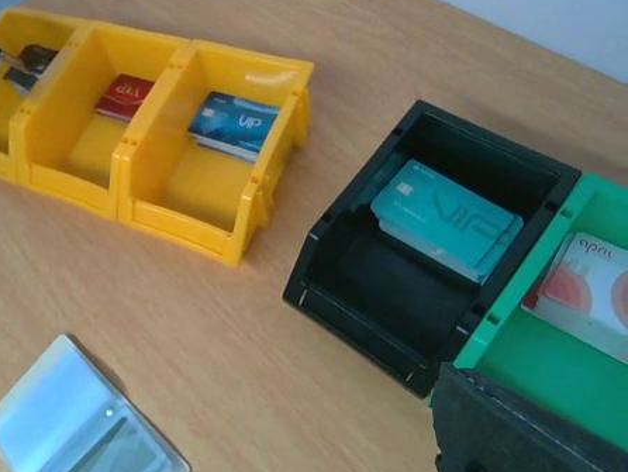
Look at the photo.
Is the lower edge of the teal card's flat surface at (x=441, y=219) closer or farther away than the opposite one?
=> closer
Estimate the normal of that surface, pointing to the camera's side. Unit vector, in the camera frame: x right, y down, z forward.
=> (-0.06, -0.37, -0.93)
